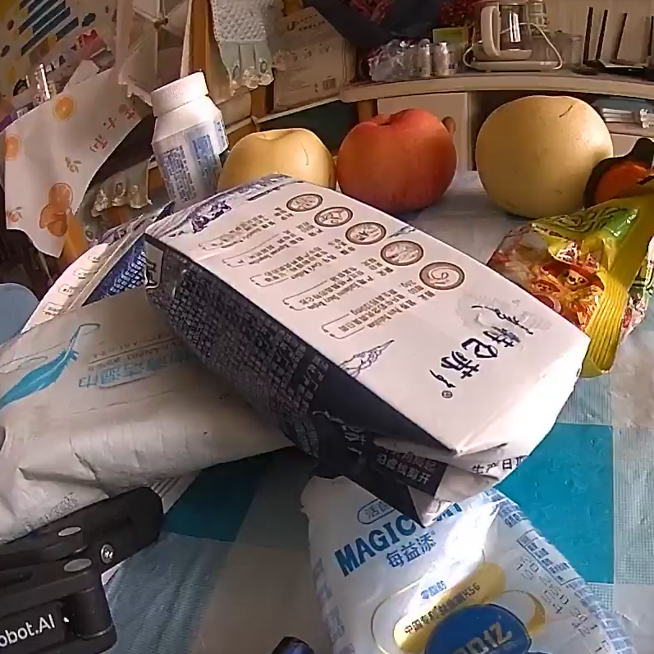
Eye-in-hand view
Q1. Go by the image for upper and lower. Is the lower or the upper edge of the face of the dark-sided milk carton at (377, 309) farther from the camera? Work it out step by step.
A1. Normal (right, down, forward): [-0.04, -0.77, -0.63]
Result: the upper edge

